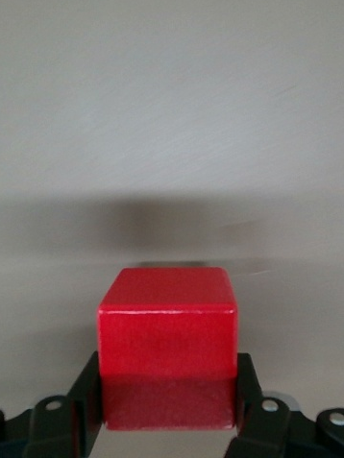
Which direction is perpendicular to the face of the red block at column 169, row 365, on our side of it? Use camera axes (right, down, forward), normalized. [-0.02, 0.12, -0.99]
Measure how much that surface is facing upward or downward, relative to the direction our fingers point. down by 2 degrees
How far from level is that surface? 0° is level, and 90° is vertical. 2 degrees
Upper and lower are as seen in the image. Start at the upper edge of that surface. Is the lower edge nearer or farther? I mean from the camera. farther
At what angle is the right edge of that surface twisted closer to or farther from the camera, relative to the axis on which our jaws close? farther by 2 degrees
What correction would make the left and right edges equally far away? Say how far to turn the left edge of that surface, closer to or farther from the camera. turn it closer to the camera by 2 degrees
